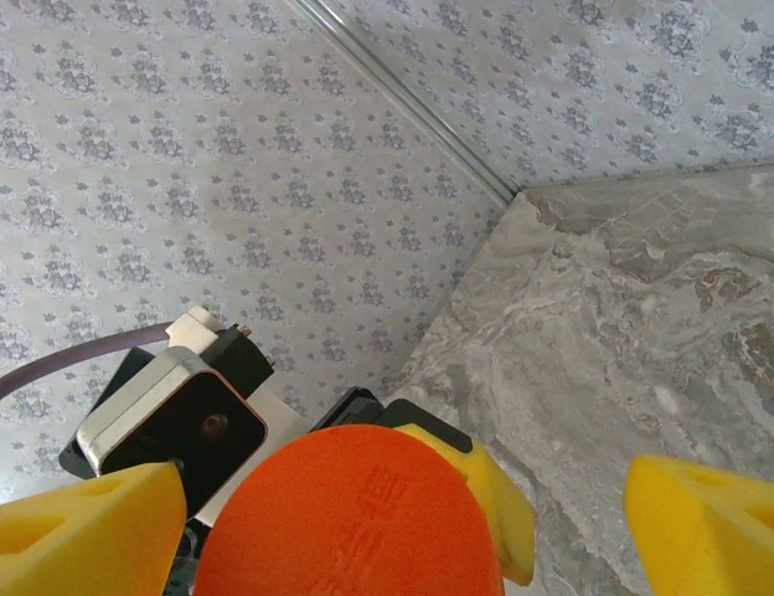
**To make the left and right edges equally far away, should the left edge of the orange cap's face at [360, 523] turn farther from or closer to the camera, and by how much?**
Turn it closer to the camera by 6°.

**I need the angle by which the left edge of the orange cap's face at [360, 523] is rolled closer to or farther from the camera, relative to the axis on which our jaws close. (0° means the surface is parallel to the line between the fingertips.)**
Farther by 1°.

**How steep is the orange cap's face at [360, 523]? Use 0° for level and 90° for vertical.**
47°.

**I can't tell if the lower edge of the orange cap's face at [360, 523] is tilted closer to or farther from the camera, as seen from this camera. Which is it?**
Closer.

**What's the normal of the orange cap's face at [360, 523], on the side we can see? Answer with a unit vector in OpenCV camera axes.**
x=-0.05, y=-0.68, z=-0.73

